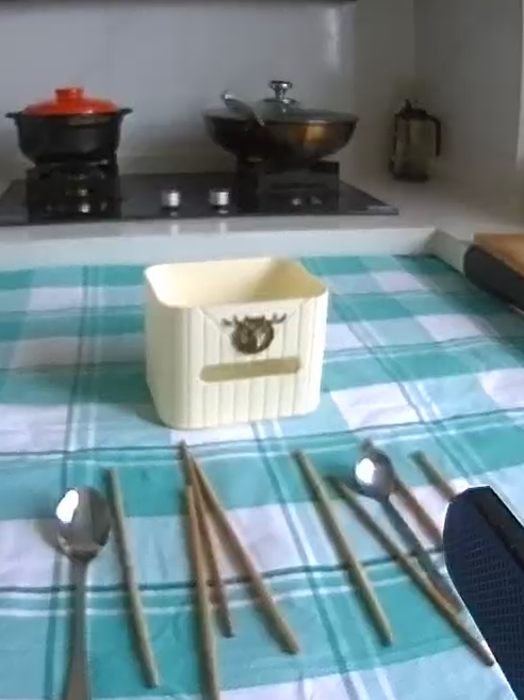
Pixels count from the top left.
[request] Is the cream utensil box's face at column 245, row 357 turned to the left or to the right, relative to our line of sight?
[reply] to the right
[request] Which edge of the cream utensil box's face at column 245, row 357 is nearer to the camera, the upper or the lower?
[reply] the upper edge
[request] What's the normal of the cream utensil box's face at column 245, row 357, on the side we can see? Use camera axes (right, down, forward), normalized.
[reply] x=0.31, y=0.43, z=-0.85
